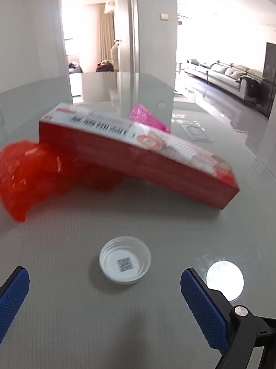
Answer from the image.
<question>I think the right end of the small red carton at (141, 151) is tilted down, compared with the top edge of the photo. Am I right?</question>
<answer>Yes.</answer>
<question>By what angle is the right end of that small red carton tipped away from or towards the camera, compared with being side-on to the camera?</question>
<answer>8° away.</answer>
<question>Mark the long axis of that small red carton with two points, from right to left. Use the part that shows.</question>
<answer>(237, 193) and (39, 122)</answer>
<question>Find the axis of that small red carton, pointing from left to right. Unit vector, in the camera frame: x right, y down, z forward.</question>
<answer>[0.94, 0.32, 0.14]</answer>
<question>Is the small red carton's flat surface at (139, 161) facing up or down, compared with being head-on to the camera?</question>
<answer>Down.</answer>
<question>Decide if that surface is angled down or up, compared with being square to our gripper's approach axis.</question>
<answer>Down.</answer>
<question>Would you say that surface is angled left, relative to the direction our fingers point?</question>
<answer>Yes.</answer>
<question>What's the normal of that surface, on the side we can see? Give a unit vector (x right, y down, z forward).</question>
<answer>[-0.08, 0.61, -0.79]</answer>
